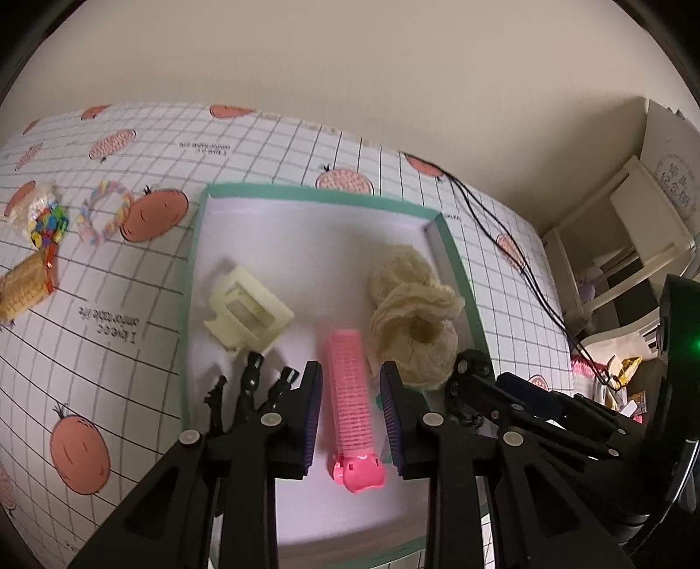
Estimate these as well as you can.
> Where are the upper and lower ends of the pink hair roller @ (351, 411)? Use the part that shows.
(343, 329) and (360, 493)
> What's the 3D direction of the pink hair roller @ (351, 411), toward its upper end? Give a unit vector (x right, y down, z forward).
(-0.10, -0.87, 0.48)
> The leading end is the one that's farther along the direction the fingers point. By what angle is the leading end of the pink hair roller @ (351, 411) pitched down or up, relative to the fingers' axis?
49° up
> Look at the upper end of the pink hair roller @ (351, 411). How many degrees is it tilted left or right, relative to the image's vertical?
6° left
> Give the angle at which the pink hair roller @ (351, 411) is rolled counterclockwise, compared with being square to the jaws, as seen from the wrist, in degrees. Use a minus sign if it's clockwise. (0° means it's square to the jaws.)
7
